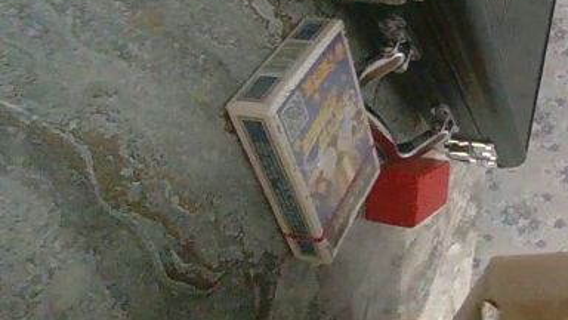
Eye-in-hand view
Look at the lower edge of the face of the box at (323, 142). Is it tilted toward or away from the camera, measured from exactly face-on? away
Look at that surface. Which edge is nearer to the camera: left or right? left
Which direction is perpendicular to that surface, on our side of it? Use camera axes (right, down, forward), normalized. [0.84, 0.14, -0.53]
